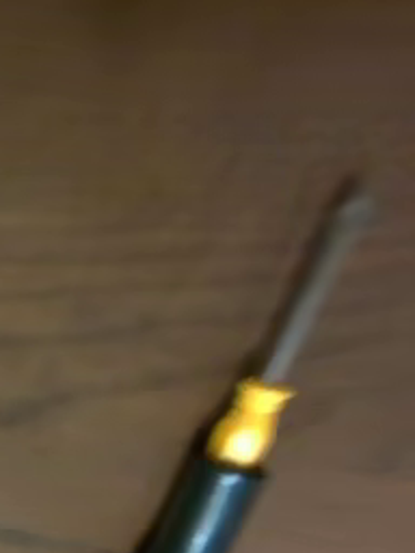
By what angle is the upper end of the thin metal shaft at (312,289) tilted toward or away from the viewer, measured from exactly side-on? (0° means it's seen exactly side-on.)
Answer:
toward by 9°
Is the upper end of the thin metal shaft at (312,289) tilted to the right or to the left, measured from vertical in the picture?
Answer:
right
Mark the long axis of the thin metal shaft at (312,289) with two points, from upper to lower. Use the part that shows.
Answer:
(361,187) and (268,382)
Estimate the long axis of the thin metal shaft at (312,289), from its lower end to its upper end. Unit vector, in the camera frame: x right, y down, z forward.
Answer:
[0.29, -0.94, -0.16]
